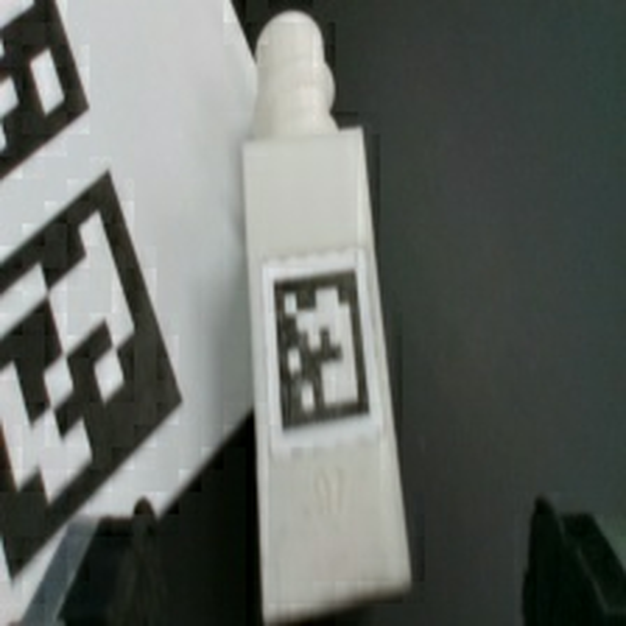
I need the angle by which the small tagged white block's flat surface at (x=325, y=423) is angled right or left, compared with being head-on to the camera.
4 deg right
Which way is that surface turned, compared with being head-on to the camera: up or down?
up
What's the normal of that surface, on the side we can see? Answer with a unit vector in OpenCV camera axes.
x=0.04, y=-0.39, z=-0.92
